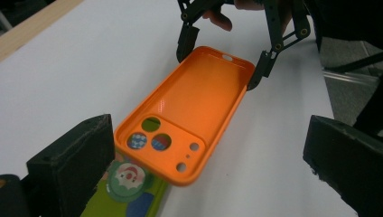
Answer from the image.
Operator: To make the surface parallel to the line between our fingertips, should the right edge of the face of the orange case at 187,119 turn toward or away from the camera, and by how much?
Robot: turn it toward the camera by 5 degrees
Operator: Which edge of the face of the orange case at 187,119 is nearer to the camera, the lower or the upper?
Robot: the lower edge
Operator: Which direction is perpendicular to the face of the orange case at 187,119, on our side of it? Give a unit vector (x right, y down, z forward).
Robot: (0.08, -0.62, -0.78)
